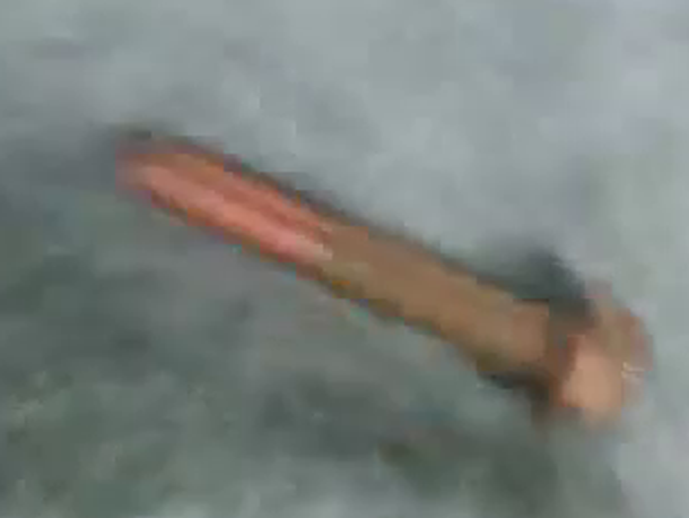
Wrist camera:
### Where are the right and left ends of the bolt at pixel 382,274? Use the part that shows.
635,394 and 126,150

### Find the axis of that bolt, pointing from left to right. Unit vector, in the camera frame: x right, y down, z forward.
(0.91, 0.42, -0.01)

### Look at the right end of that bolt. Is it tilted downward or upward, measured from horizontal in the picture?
down

